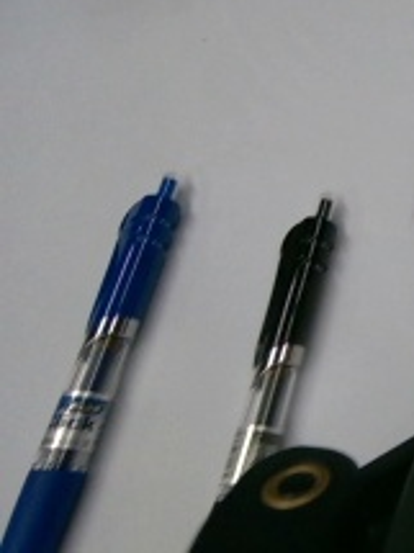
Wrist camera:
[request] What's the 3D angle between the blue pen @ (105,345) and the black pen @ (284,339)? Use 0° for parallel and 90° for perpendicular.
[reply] 3 degrees
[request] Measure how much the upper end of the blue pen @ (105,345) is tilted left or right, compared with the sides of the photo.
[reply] 20 degrees right
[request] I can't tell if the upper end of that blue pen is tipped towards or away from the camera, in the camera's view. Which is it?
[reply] Away from the camera
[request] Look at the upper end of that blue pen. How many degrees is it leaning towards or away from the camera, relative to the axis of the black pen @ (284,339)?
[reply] 3 degrees away from the camera
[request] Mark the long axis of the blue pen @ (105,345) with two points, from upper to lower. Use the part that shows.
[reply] (165,176) and (27,552)
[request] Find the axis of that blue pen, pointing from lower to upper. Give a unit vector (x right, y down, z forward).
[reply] [0.21, -0.92, 0.34]
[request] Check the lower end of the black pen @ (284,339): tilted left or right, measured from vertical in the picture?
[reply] Left
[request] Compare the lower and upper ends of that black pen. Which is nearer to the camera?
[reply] The lower end
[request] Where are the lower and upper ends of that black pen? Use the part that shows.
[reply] (244,499) and (320,197)
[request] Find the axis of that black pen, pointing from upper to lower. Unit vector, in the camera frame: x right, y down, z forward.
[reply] [-0.25, 0.92, -0.29]
